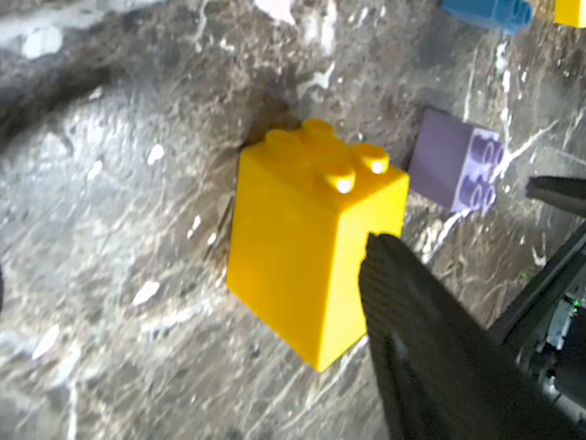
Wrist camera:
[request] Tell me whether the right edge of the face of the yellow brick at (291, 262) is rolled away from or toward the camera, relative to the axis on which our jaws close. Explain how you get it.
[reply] Normal (right, down, forward): x=-0.65, y=0.30, z=-0.70
Line between the fingertips: x=0.98, y=-0.05, z=0.20
Result: toward
